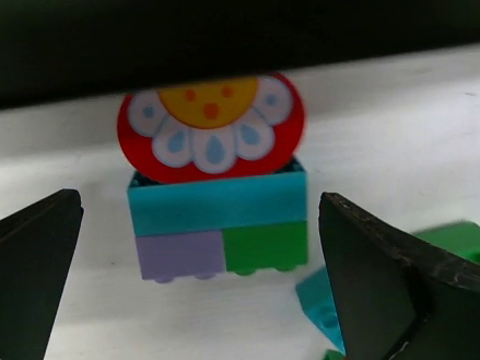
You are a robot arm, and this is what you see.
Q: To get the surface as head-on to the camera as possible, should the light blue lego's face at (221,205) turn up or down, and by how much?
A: Turn it up by 25°.
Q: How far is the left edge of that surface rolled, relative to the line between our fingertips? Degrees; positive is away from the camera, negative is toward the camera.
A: -2
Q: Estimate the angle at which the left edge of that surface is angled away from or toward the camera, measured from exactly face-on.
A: Toward the camera by 3°.
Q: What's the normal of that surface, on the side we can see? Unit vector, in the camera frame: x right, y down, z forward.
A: x=0.09, y=0.37, z=-0.92
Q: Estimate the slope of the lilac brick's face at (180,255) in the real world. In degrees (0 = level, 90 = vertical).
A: 0°.
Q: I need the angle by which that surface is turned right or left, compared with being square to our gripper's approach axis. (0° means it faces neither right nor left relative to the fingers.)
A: Right by 3°.
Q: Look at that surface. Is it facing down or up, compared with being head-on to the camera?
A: Down.
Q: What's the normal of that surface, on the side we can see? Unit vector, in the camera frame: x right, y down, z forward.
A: x=0.09, y=0.38, z=-0.92
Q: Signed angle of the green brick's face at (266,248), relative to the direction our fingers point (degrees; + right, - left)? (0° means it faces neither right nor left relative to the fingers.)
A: 3
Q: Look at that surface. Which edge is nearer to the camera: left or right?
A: The left edge.
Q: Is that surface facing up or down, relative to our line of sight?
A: Down.
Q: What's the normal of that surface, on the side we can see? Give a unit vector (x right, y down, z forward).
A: x=0.09, y=0.38, z=-0.92
